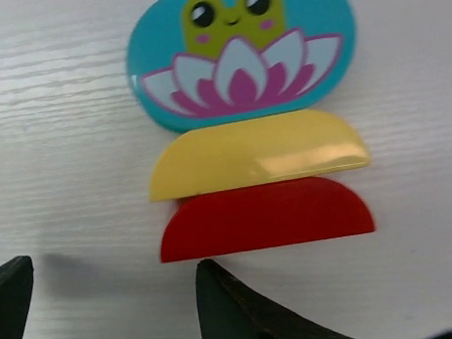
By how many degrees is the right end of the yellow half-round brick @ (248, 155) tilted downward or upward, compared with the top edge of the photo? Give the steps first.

Ends: right (366, 131); left (146, 175)
Result: 11 deg up

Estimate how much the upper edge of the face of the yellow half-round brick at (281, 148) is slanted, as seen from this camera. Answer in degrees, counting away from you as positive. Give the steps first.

Normal (right, down, forward): x=0.15, y=0.00, z=-0.99
Result: 3

